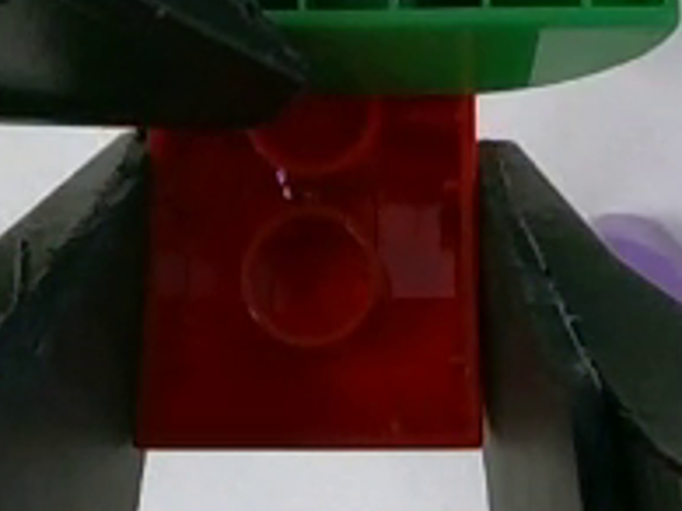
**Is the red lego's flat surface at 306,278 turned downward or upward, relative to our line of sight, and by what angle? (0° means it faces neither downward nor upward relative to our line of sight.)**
5° up

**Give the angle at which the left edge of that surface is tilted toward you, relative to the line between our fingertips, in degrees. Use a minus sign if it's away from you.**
0

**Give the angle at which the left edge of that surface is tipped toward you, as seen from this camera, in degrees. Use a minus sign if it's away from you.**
-3

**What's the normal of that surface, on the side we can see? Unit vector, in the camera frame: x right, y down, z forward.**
x=-0.03, y=-0.10, z=-0.99

